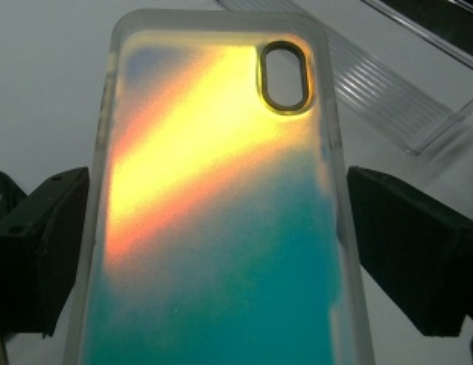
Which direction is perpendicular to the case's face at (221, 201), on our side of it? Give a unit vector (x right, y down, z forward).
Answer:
x=0.09, y=-0.32, z=-0.94
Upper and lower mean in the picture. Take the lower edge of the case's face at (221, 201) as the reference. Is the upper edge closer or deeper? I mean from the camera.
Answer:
deeper
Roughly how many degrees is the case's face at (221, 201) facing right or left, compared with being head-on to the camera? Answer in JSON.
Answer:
{"direction": "right", "degrees": 3}
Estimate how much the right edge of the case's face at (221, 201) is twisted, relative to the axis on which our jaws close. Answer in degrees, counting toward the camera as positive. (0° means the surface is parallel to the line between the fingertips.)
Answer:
3
